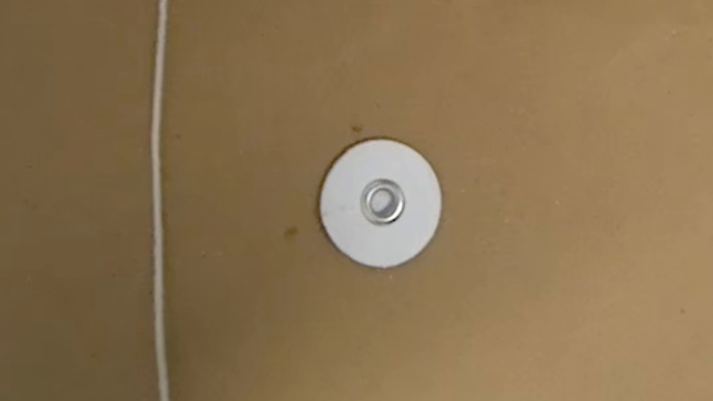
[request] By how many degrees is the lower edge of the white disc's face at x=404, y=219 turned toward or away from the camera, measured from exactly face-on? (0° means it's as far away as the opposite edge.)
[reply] away by 1 deg
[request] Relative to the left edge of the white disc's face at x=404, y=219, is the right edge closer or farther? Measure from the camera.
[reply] farther
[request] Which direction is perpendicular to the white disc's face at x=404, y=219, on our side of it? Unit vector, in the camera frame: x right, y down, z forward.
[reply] (0.10, 0.00, -0.99)
